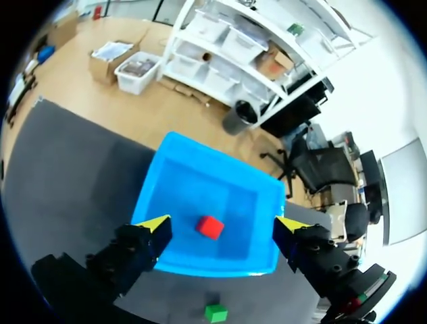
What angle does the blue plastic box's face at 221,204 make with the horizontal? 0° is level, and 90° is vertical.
1 deg
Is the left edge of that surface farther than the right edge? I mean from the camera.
No
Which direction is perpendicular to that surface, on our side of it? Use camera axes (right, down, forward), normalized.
(0.44, -0.31, -0.84)
